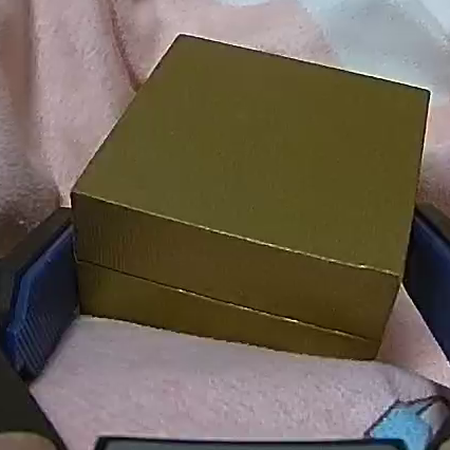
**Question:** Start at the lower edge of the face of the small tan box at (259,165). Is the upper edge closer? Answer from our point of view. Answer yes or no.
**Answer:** No

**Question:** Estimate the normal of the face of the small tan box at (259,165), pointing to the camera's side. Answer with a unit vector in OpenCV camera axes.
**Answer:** x=0.08, y=-0.64, z=-0.76

